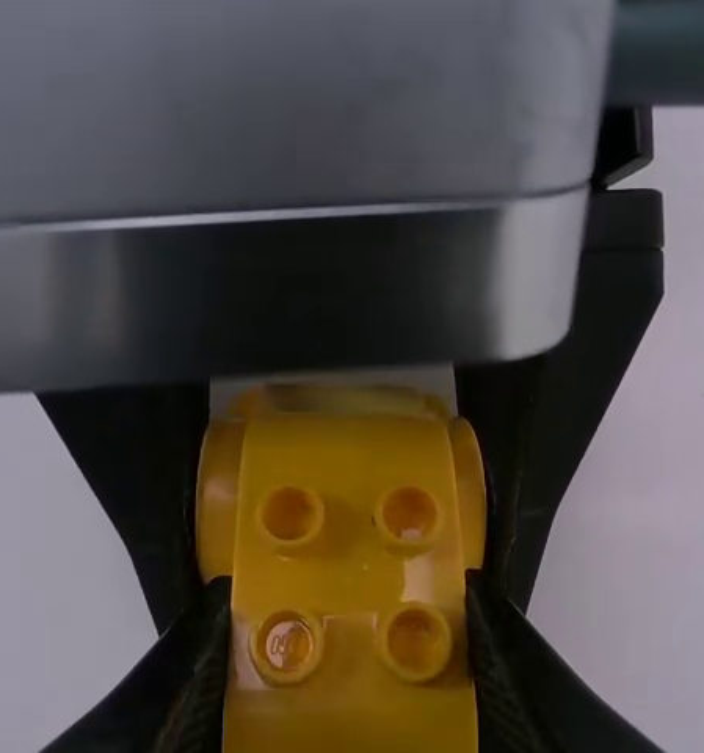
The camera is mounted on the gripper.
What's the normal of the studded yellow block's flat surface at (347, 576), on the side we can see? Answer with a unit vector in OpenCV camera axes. (0.05, -0.54, -0.84)
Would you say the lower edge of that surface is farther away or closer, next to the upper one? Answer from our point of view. closer
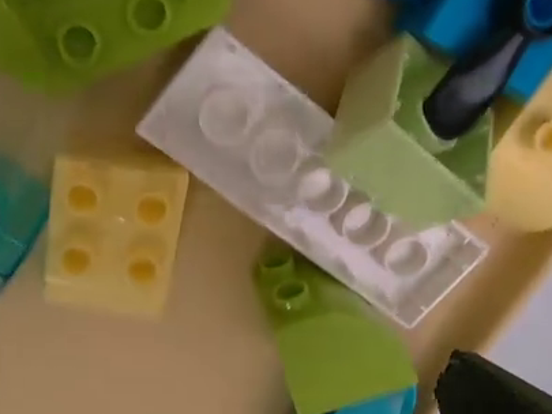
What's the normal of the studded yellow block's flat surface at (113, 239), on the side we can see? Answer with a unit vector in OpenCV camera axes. (0.19, 0.33, -0.93)
